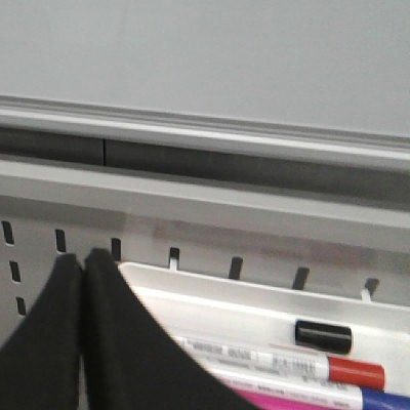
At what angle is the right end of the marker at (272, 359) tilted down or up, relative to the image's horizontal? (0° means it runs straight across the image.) 10° down
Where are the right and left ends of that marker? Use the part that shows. (384, 377) and (173, 341)
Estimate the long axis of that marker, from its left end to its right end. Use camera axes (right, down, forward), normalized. x=1.00, y=0.09, z=-0.01
